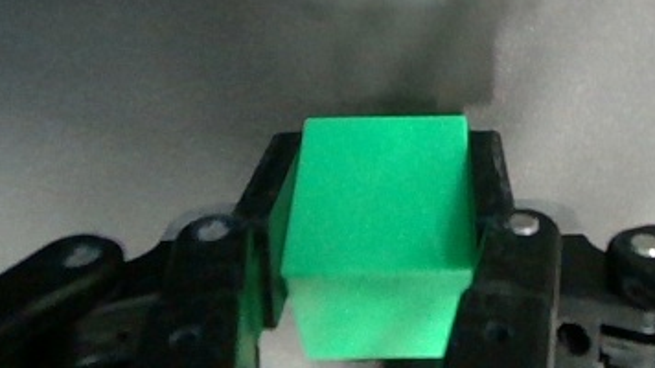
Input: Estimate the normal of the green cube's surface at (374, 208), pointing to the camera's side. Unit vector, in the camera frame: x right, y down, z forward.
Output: x=-0.12, y=-0.59, z=-0.80
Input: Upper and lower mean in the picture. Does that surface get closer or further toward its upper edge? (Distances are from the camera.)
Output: Further
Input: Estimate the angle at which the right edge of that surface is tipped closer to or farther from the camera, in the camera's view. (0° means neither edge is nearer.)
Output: 5 degrees closer
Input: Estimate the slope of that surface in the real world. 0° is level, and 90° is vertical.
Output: 85 degrees
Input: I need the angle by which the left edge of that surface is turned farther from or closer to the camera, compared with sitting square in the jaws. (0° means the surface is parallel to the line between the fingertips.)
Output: 0 degrees
